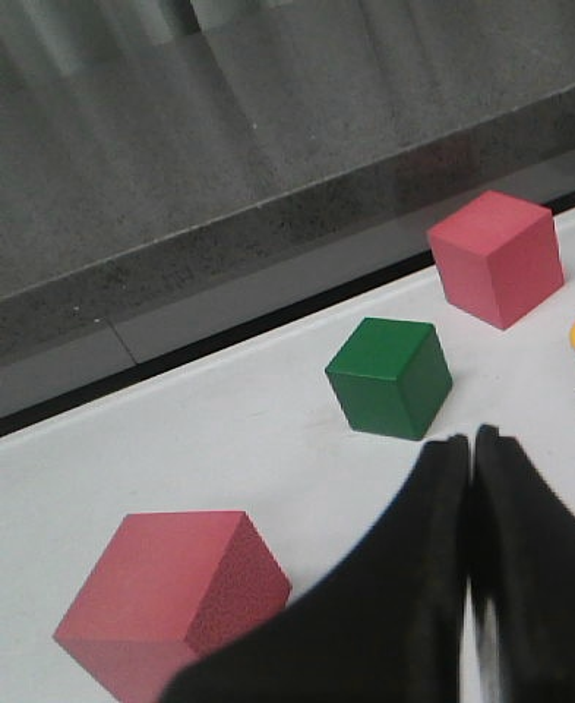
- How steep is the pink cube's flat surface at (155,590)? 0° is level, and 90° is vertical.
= 1 deg
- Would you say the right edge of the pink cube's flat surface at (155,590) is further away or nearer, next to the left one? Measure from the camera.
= nearer
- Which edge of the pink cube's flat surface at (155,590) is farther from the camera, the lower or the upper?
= the upper edge
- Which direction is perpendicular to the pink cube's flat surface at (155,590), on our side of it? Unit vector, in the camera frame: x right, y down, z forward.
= x=-0.40, y=-0.73, z=-0.56
